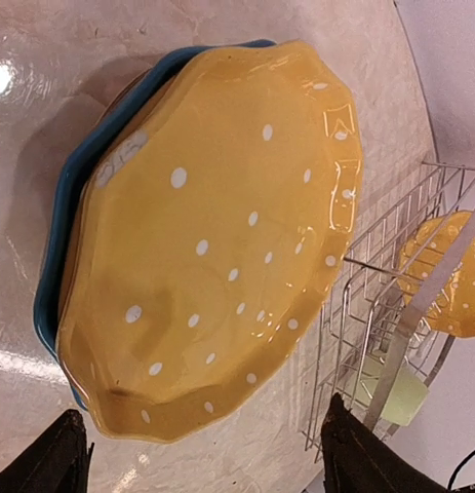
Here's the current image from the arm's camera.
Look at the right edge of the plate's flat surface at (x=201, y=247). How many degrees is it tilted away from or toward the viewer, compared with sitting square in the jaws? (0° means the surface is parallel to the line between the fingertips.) Away by 42°
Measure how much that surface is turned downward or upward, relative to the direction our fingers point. Down by 5°
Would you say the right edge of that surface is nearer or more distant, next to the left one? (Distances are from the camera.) More distant
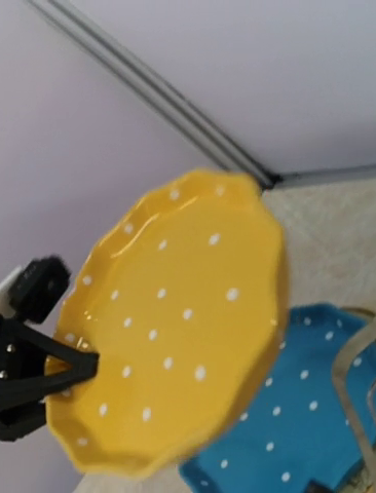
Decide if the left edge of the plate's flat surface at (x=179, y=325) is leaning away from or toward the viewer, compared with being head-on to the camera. Away
